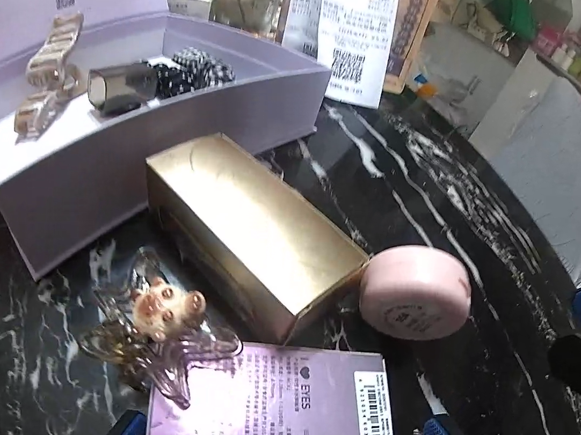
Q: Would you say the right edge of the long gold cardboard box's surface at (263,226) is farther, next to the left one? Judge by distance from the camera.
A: yes
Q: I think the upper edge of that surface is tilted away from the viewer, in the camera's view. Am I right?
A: yes
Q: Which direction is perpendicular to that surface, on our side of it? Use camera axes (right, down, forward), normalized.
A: [0.24, -0.69, -0.69]
